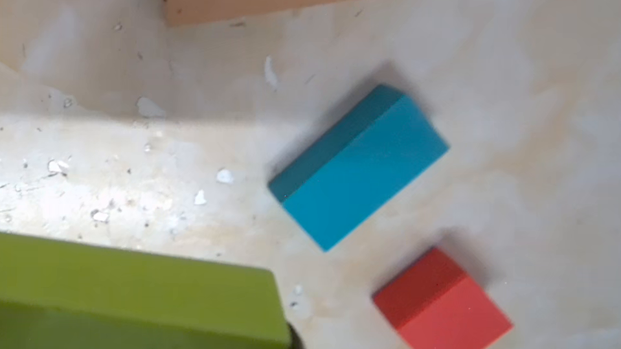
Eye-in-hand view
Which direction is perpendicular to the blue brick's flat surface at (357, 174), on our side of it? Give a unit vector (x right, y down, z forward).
[0.39, 0.38, -0.84]
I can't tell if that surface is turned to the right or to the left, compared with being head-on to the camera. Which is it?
right
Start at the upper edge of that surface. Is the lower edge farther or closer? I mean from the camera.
farther
